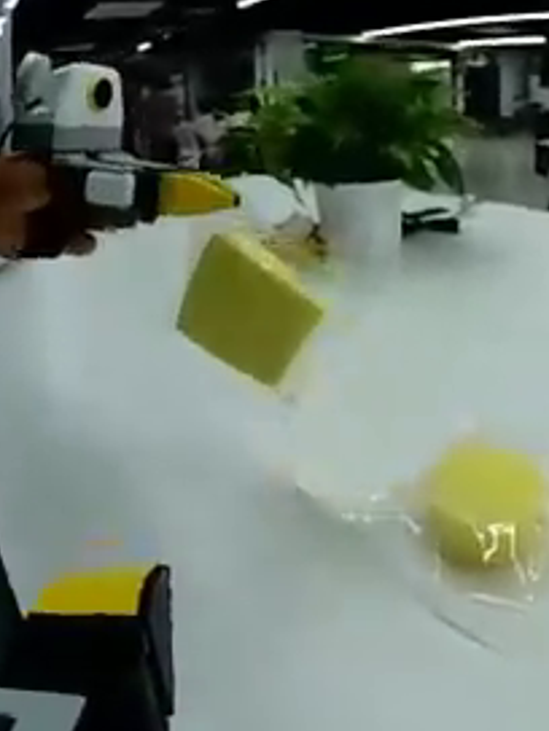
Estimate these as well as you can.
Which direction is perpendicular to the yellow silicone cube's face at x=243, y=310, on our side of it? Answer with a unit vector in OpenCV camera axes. [-0.34, 0.39, -0.86]
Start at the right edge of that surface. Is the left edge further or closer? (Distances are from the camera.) Further
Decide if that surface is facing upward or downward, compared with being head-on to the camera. Downward
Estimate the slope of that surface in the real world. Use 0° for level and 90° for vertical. 86°
